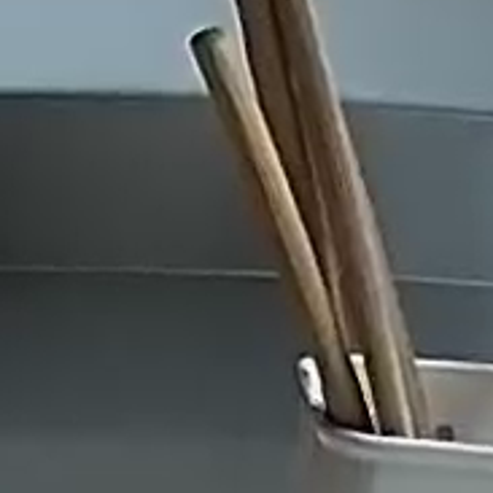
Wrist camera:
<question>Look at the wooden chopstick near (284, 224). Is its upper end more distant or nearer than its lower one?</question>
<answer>nearer</answer>
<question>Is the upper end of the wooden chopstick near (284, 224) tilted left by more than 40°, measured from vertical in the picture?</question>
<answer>no</answer>
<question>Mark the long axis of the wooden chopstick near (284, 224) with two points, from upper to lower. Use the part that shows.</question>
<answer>(207, 30) and (357, 420)</answer>
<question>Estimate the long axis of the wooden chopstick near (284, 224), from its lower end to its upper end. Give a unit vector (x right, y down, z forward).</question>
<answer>x=-0.31, y=-0.81, z=-0.49</answer>
